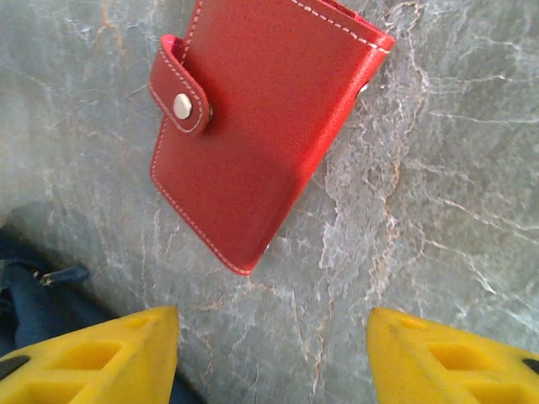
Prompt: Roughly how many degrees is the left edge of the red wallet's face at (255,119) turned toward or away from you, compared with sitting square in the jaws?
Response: 34 deg away.

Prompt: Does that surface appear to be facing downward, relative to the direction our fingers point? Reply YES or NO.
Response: NO

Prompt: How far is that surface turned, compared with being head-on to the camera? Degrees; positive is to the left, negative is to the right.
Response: 37

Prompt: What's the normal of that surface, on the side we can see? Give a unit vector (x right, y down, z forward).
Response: x=-0.57, y=0.25, z=-0.78

